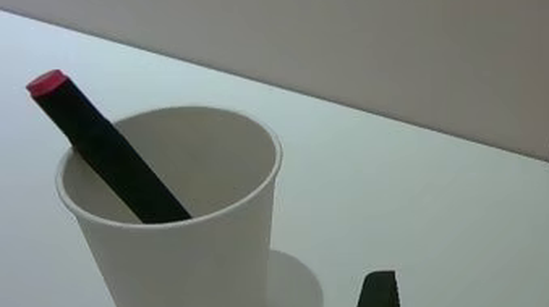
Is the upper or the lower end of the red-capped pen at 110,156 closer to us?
The upper end
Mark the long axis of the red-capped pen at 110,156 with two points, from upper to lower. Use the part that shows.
41,76 and 174,230
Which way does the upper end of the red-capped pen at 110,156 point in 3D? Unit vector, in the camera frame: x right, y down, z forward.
(-0.53, -0.77, -0.36)
